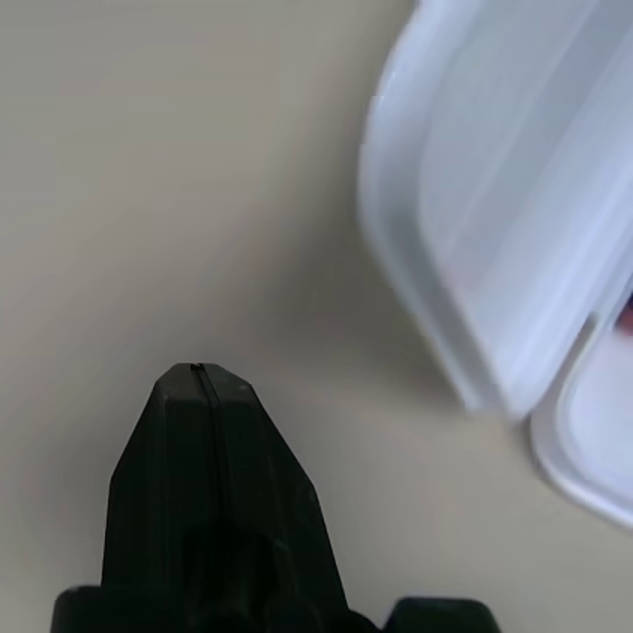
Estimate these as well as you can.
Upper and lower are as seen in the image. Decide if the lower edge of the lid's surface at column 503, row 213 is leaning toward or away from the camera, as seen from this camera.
Away from the camera.
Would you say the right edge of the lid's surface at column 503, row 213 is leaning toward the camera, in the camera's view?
No.
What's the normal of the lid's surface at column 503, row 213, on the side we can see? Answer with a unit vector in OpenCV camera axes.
x=0.79, y=0.18, z=-0.59
